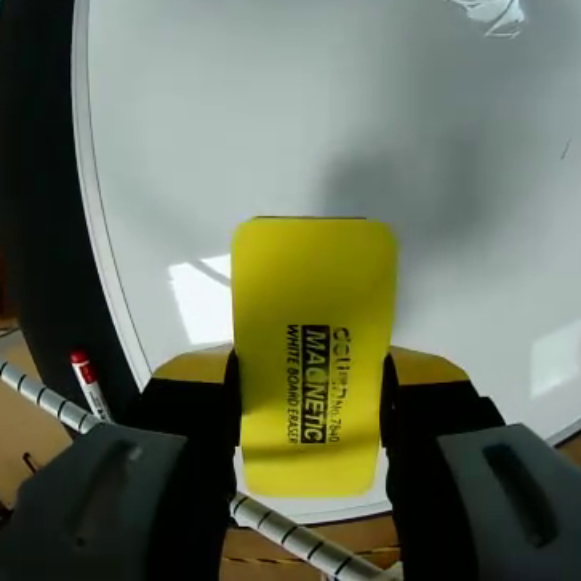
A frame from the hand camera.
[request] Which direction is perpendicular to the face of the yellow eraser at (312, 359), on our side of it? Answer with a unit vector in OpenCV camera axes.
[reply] x=-0.05, y=0.20, z=-0.98
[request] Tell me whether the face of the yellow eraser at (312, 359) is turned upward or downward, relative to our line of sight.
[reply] Down.
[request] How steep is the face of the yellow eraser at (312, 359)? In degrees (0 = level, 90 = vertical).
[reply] 4°.
